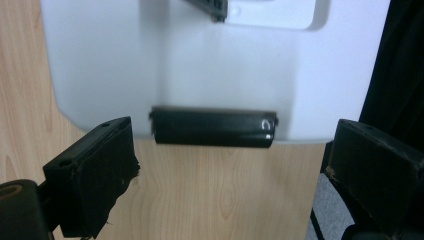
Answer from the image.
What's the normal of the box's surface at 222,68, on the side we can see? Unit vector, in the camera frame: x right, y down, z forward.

x=0.06, y=0.24, z=-0.97

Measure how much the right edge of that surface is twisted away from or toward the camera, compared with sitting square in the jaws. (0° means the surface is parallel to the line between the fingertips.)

4° away.

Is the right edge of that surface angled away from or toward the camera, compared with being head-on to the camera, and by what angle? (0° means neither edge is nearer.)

6° away.

